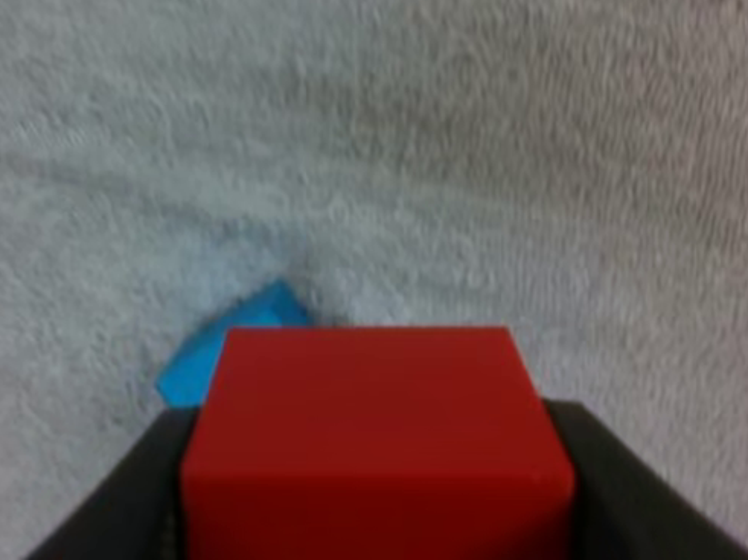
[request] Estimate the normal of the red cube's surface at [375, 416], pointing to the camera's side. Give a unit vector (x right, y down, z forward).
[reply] (0.04, -0.93, -0.36)
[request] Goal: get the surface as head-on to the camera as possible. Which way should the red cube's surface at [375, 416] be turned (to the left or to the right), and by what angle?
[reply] turn it 5° to the left
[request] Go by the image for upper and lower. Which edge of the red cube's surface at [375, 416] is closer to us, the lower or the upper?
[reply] the lower edge
